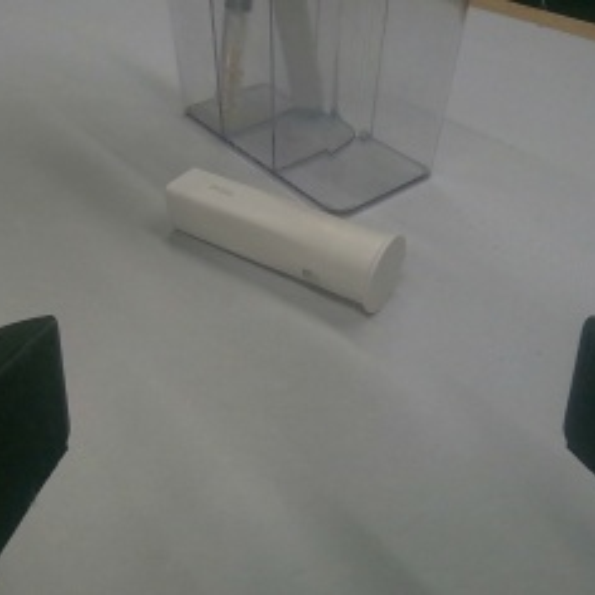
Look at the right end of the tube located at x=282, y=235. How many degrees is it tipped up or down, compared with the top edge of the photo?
21 degrees down

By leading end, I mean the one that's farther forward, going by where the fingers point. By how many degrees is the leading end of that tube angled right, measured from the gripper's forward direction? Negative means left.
-54

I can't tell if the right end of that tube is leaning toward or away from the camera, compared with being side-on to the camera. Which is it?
toward

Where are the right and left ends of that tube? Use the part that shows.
x=398, y=281 and x=165, y=190

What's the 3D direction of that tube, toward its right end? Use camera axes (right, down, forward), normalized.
x=0.82, y=0.37, z=-0.43

